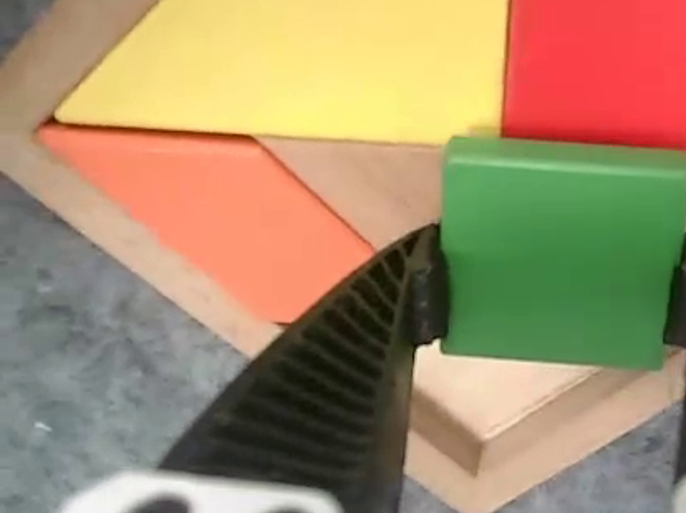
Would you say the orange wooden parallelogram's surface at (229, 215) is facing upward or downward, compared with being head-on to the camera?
Down

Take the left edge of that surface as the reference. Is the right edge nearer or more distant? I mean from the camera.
Nearer

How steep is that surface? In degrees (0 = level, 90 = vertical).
1 degree

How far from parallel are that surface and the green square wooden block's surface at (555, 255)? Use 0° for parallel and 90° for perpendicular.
4 degrees

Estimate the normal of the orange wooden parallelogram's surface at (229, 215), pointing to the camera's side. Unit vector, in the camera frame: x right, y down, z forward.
[-0.18, 0.55, -0.81]

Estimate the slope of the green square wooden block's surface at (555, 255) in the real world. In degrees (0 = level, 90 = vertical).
3 degrees

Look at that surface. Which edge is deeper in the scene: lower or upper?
Lower

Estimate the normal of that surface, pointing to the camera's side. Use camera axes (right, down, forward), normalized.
[-0.24, 0.54, -0.81]

